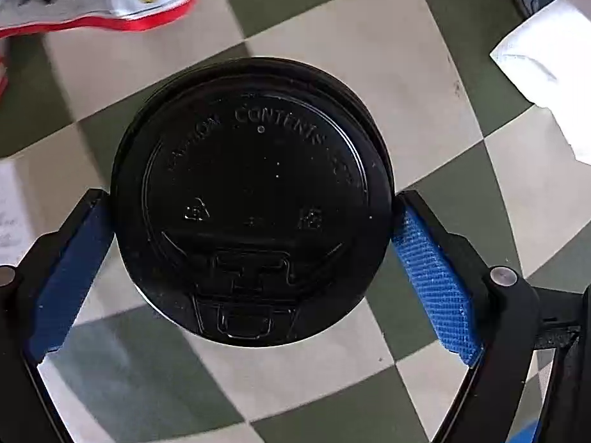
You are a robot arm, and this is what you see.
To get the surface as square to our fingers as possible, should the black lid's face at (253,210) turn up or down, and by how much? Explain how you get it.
Normal (right, down, forward): [0.08, 0.29, -0.95]
Fingers: [-0.10, -0.56, 0.82]
Result: Turn it 17 deg down

